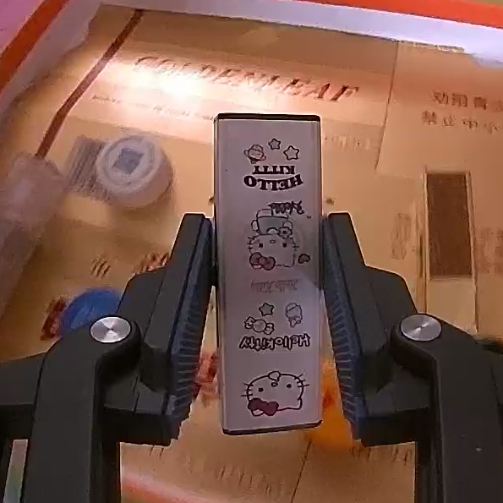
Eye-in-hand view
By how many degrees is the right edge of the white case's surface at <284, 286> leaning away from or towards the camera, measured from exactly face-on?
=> 5° away from the camera
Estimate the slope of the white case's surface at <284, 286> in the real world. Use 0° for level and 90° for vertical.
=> 24°
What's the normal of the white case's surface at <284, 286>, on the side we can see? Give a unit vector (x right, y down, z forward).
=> [0.02, -0.02, -1.00]
